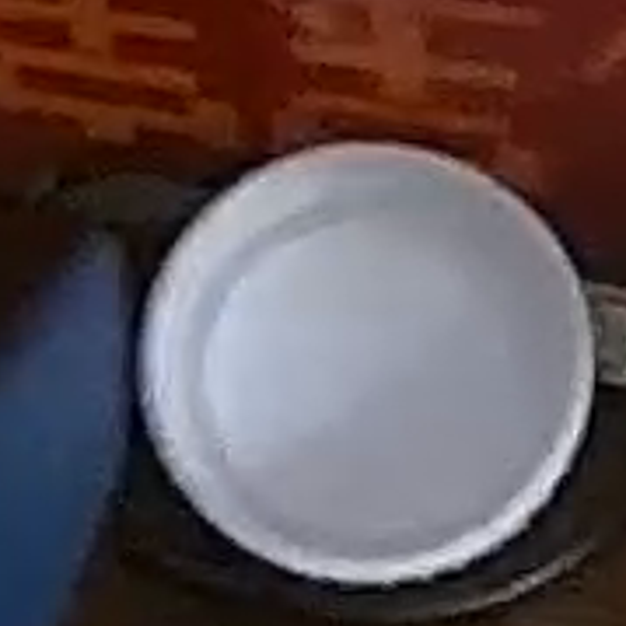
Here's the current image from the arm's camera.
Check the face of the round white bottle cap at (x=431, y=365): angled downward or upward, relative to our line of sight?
up
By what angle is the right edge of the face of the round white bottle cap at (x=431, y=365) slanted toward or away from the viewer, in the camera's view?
away by 4 degrees
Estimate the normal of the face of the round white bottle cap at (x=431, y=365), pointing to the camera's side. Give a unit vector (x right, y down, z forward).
(0.03, -0.32, -0.95)
